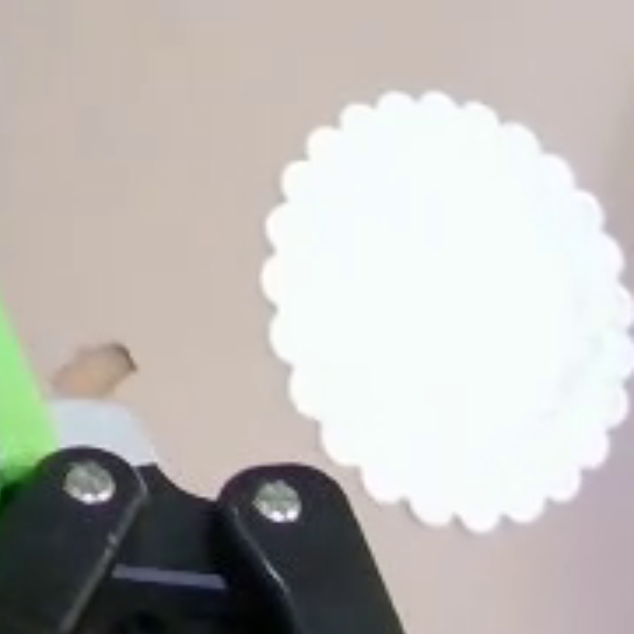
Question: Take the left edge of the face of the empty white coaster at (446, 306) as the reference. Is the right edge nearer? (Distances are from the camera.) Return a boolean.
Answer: false

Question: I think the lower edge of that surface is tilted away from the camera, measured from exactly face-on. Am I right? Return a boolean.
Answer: false

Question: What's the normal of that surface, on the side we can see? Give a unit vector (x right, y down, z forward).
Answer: (0.42, -0.39, -0.82)

